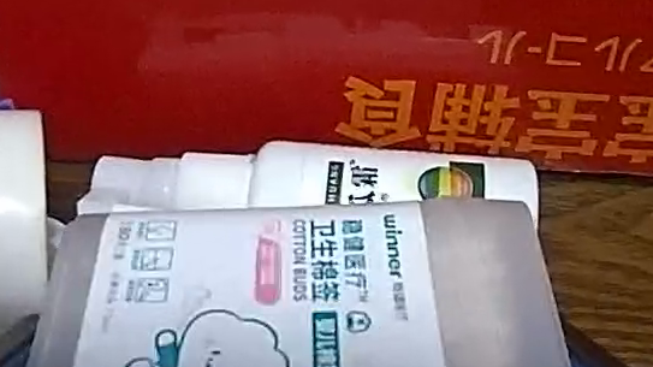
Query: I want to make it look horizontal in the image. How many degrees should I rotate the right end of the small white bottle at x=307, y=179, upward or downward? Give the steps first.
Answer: Ends: right x=537, y=171; left x=76, y=184
Result: turn it down by 2°
